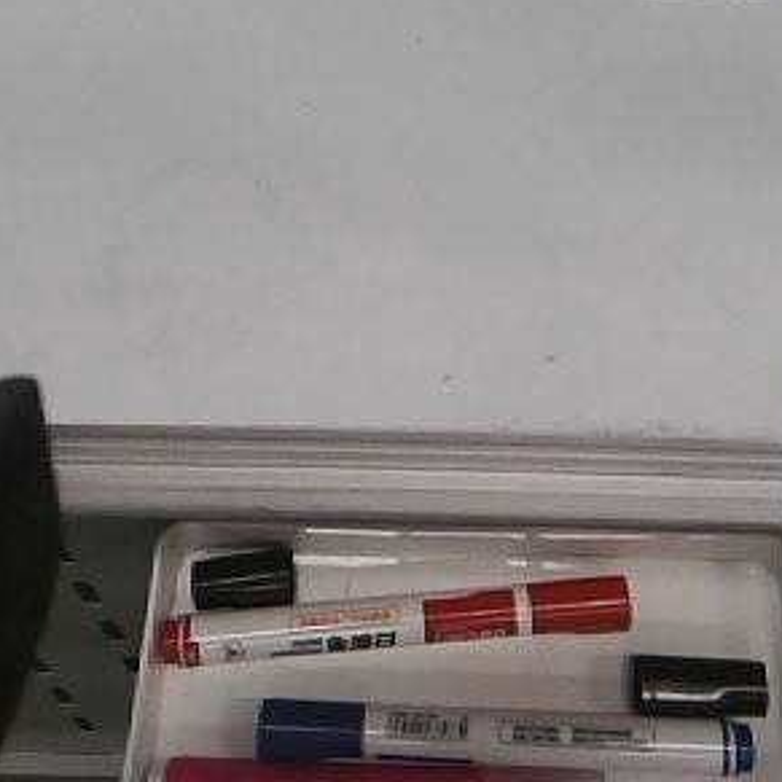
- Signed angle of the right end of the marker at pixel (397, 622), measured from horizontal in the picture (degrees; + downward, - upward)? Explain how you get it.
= Ends: right (630, 603); left (159, 643)
Result: -5
